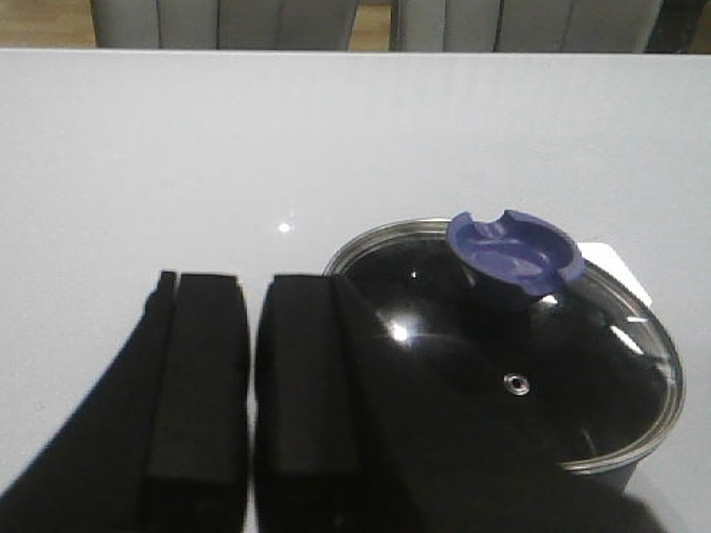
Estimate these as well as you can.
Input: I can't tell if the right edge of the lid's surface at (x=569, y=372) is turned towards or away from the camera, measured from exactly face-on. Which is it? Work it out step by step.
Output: Normal (right, down, forward): [0.26, -0.71, -0.65]
Result: away
